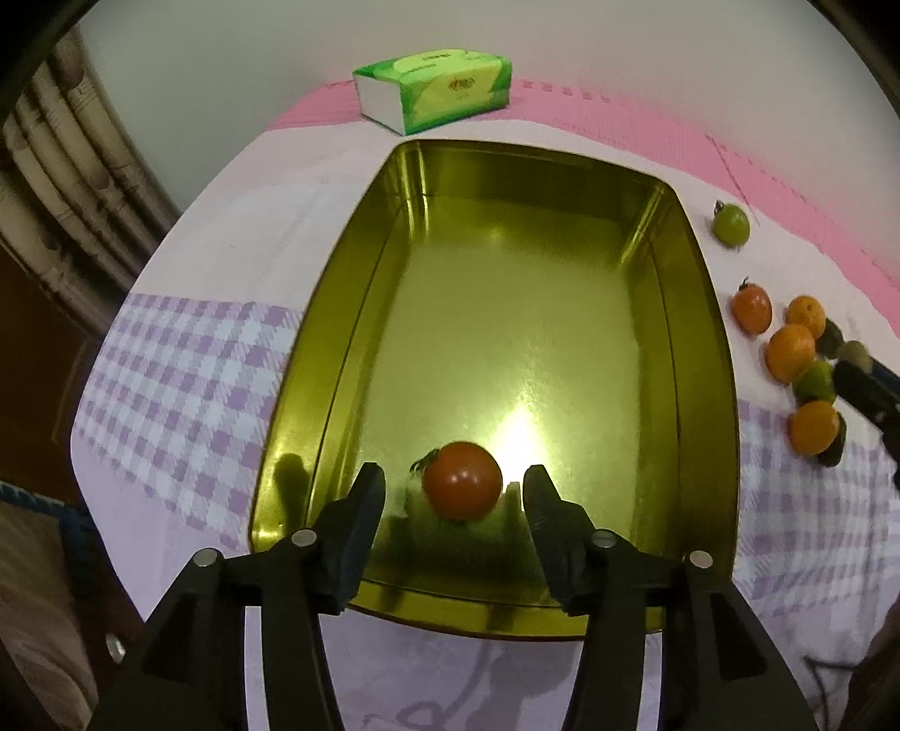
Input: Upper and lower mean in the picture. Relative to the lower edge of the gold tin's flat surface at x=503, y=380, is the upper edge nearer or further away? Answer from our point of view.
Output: further away
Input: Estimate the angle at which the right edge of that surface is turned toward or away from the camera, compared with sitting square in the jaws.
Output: 2° toward the camera
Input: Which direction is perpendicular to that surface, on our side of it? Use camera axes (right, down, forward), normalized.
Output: x=-0.03, y=-0.41, z=-0.91
